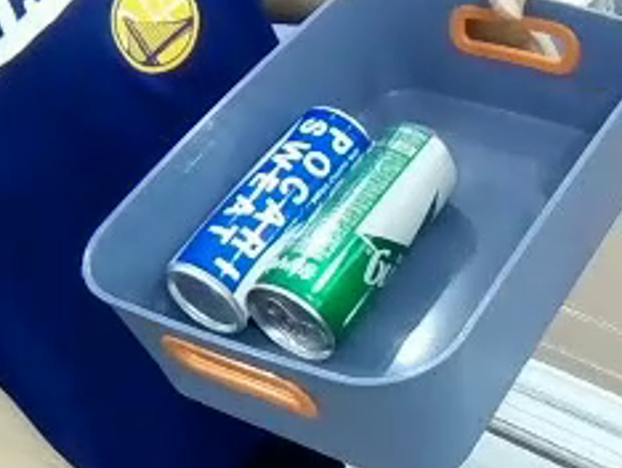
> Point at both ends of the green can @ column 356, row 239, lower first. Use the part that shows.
column 279, row 345 and column 435, row 134
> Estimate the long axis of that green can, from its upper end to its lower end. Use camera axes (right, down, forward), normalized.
[-0.52, 0.71, -0.47]
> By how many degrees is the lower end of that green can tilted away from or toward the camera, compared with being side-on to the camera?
30 degrees toward
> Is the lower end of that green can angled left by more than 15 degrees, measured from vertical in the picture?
yes
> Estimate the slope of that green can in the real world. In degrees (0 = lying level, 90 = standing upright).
1 degree
